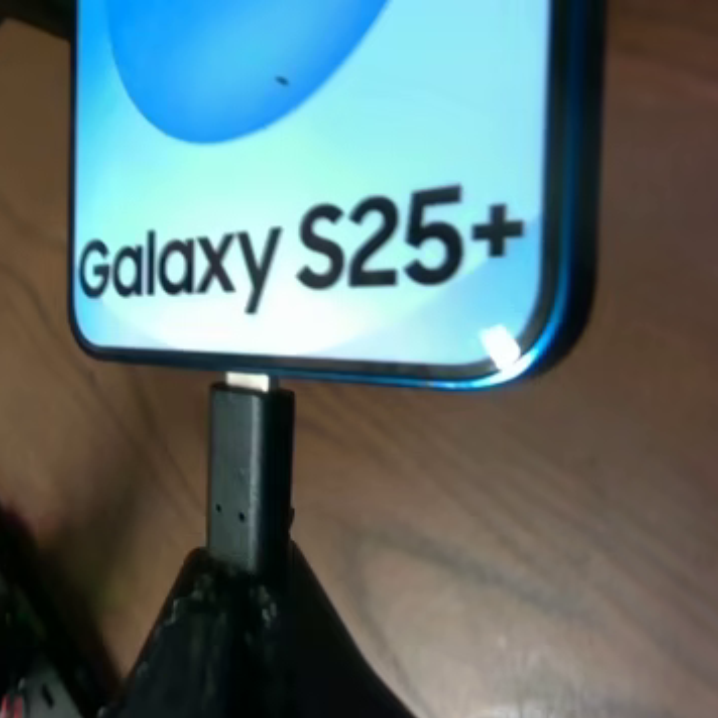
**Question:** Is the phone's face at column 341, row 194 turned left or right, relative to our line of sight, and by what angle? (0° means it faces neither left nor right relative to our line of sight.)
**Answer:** Left by 29 degrees

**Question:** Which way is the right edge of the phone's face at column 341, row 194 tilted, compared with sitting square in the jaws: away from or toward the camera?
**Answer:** Toward

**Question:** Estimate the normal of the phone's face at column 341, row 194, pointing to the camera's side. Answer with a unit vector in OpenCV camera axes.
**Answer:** x=-0.44, y=0.01, z=-0.90

